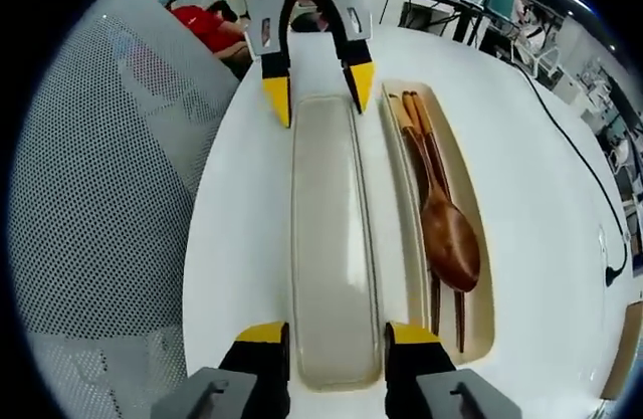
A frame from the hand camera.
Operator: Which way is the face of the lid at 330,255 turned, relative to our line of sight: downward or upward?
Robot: Upward
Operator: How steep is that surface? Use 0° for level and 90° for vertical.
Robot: 1 degree
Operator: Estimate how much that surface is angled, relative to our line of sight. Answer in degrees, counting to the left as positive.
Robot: 2
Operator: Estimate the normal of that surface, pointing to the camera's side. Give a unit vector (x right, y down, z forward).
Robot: x=-0.07, y=-0.41, z=-0.91
